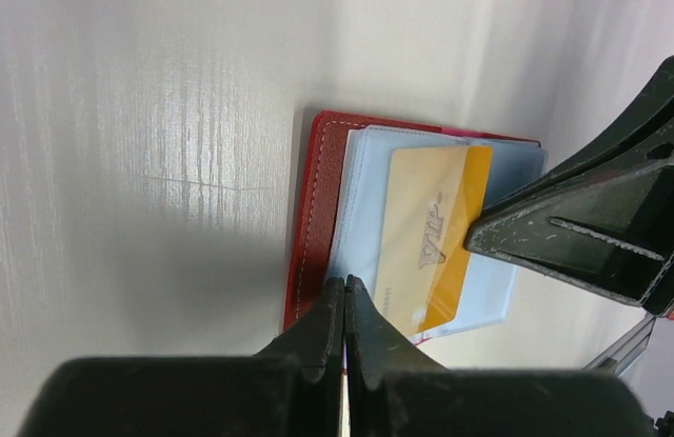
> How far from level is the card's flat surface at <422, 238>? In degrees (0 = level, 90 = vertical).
7°
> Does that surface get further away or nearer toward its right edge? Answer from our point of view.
further away
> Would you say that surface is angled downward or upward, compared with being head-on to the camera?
downward
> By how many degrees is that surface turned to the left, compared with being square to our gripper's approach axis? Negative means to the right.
-38
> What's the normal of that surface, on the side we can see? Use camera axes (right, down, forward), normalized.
x=0.53, y=0.25, z=-0.81
